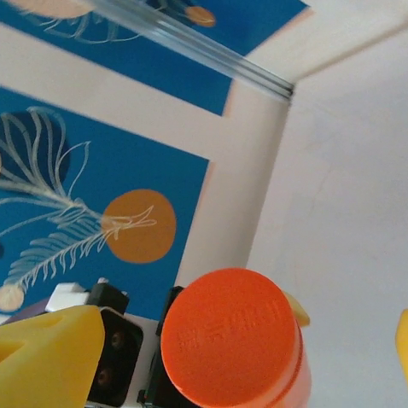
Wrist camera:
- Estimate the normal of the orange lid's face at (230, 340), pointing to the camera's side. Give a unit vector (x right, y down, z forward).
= (-0.22, -0.58, -0.78)
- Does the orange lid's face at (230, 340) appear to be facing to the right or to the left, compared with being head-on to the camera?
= To the left
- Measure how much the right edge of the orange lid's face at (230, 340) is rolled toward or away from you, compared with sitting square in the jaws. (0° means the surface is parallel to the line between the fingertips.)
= Toward me by 7 deg
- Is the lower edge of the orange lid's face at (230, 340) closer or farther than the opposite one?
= Closer
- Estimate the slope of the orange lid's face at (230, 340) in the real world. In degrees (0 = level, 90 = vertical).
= 52 deg
